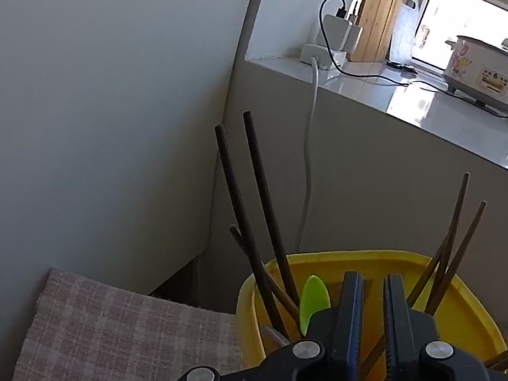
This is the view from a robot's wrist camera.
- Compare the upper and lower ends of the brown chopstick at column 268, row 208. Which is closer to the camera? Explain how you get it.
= Ends: upper column 246, row 111; lower column 295, row 304
Axis, lower to upper (right, down, forward): x=-0.24, y=-0.96, z=-0.14
Result: upper
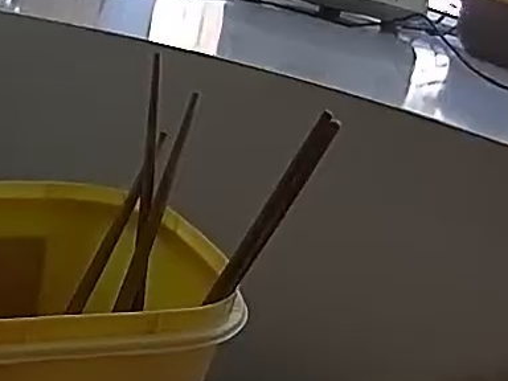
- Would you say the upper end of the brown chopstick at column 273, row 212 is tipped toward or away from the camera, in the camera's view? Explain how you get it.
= Ends: upper column 333, row 116; lower column 210, row 308
Axis, lower to upper (right, down, forward): x=0.50, y=-0.78, z=-0.37
Result: toward
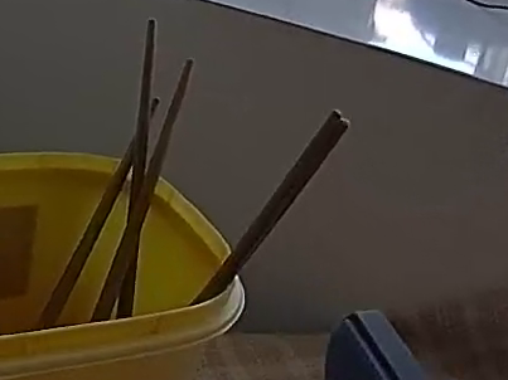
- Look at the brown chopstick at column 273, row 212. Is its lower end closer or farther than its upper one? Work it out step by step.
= Ends: lower column 200, row 307; upper column 342, row 115
Axis, upper to lower (right, down, forward): x=-0.54, y=0.75, z=0.39
Result: farther
